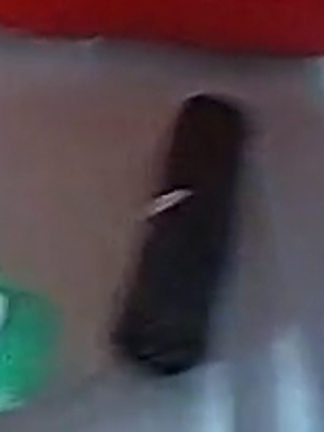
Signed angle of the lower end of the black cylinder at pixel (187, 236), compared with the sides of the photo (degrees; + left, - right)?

12

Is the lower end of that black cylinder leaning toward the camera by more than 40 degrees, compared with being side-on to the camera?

Yes.

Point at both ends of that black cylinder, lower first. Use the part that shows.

(154, 376) and (215, 94)

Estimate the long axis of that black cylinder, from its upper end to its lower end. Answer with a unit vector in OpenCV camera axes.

(-0.16, 0.63, -0.76)

